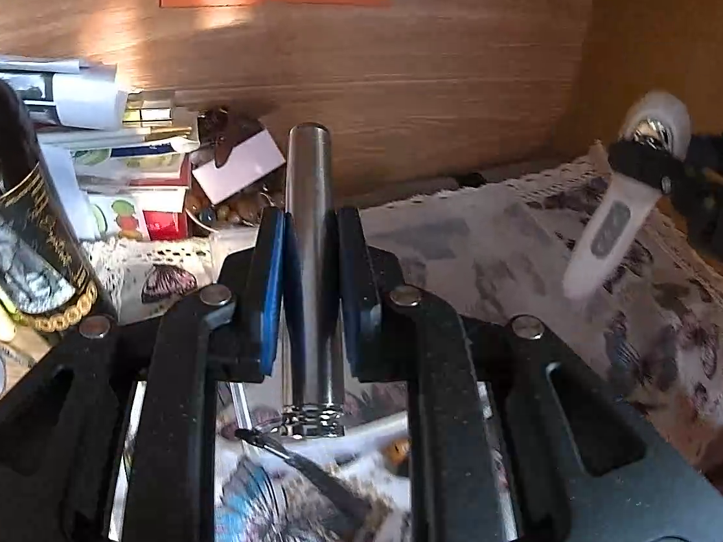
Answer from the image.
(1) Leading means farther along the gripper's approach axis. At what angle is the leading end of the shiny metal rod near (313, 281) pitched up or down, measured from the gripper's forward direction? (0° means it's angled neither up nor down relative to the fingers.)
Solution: 34° up.
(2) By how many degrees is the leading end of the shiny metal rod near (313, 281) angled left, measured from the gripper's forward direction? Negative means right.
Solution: 1
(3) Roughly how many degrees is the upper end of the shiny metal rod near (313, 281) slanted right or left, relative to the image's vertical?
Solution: 2° left.
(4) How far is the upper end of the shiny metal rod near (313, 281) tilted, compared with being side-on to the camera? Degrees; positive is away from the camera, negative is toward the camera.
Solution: 21
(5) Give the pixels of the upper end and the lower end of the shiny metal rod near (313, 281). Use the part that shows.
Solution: (309, 123) and (317, 436)
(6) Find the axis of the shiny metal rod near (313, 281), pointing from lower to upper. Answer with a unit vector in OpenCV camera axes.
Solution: x=-0.08, y=-0.94, z=0.32
